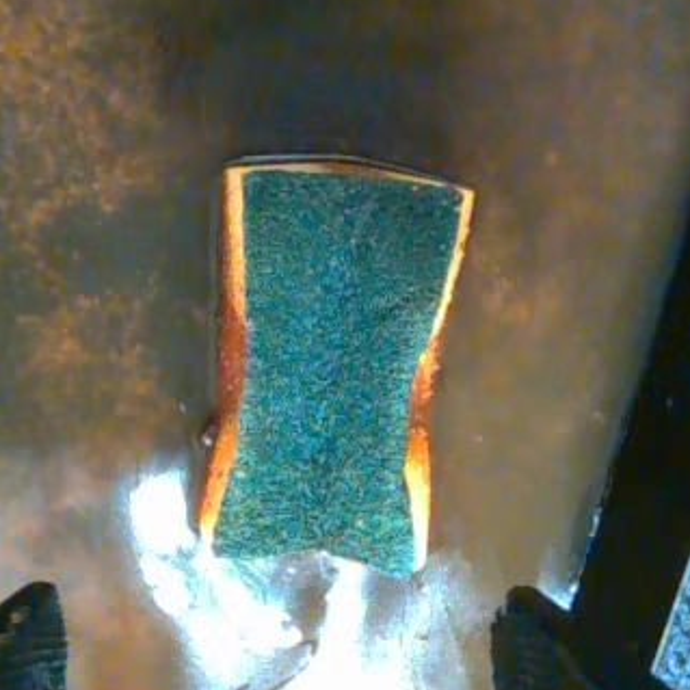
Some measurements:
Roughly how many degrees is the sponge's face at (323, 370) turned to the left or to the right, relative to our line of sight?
1 degree right
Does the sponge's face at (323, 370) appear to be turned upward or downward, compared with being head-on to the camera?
down
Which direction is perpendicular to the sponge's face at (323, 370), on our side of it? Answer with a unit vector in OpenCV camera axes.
x=0.06, y=0.19, z=-0.98
